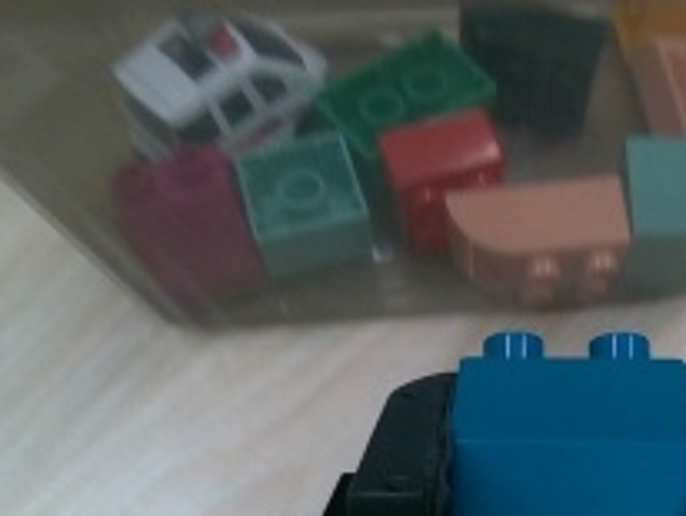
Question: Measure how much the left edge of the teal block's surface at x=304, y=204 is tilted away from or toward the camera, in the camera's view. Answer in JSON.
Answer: {"direction": "away", "degrees": 3}

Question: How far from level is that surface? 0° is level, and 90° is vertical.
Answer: 85°

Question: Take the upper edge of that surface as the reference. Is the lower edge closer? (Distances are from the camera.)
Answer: no

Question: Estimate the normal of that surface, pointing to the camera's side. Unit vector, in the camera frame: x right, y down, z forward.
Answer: x=-0.01, y=0.86, z=-0.50

